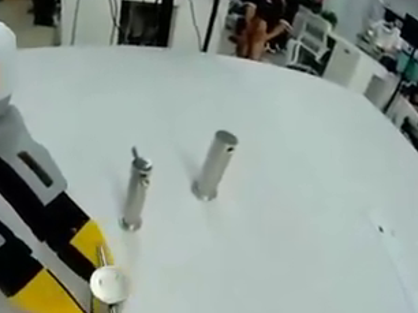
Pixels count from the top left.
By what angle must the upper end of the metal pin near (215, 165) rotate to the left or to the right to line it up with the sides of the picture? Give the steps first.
Ends: upper (229, 132); lower (200, 198)
Result: turn it 24 deg left
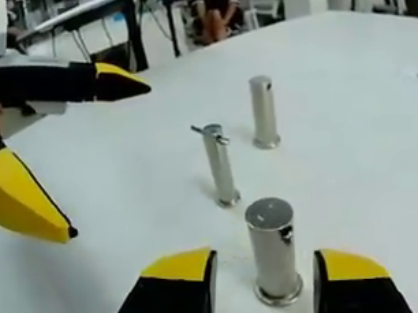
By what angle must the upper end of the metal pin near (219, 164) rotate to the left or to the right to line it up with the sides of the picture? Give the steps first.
Ends: upper (210, 122); lower (230, 207)
Result: turn it 13 deg right
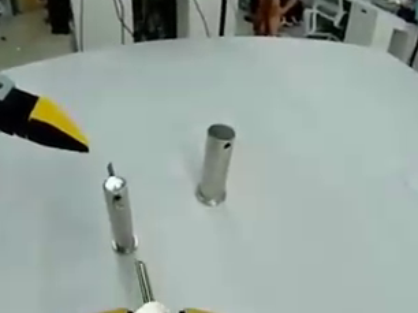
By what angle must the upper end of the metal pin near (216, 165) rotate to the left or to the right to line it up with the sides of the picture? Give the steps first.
Ends: upper (222, 124); lower (208, 205)
Result: turn it 10 deg left
